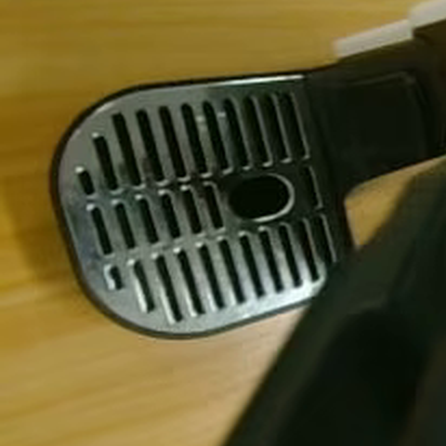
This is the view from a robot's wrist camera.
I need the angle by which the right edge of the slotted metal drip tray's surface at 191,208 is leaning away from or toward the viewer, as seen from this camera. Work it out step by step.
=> Normal (right, down, forward): x=0.23, y=0.08, z=-0.97
Result: away by 12°
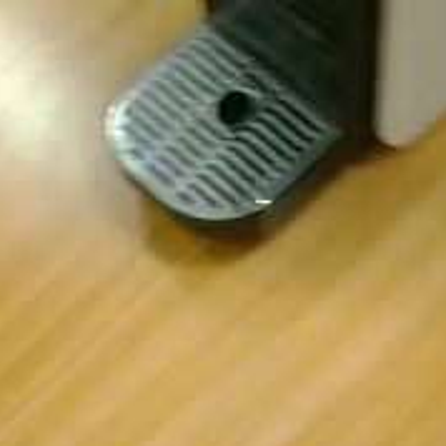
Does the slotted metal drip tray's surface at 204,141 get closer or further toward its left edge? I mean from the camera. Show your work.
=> Normal (right, down, forward): x=-0.11, y=-0.61, z=-0.78
Result: further
